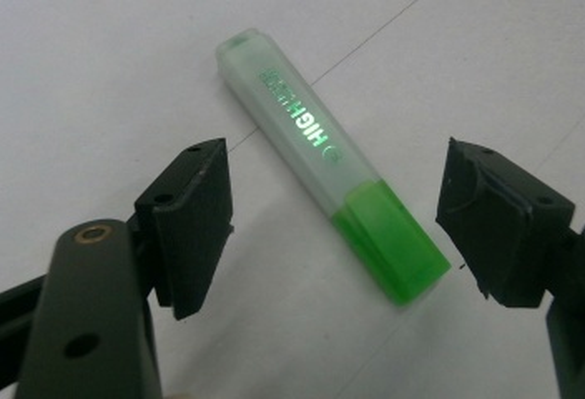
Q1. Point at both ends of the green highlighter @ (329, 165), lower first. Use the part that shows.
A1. (421, 292) and (233, 34)

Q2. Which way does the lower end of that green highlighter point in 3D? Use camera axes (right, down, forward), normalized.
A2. (0.54, 0.80, -0.25)

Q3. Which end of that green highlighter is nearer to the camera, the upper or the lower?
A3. the lower end

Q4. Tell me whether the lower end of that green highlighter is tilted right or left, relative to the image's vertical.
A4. right

